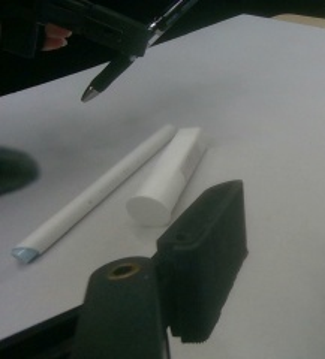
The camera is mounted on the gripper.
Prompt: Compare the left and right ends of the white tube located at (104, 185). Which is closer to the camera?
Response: The left end.

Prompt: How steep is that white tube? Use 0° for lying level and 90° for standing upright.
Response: 0 degrees.

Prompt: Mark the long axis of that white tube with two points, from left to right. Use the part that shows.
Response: (18, 258) and (173, 126)

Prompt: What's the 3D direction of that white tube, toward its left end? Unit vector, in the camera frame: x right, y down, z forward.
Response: x=-0.59, y=0.65, z=-0.48

